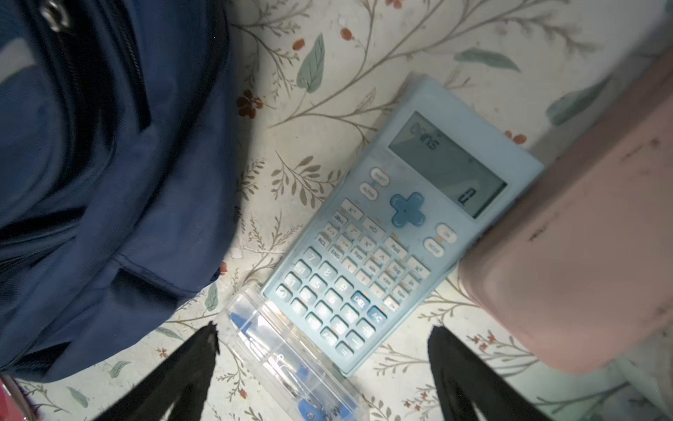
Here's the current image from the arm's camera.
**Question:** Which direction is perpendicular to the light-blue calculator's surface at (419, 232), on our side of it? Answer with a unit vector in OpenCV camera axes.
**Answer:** (-0.17, 0.14, -0.98)

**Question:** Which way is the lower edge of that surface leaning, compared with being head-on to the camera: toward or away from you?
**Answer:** Away.

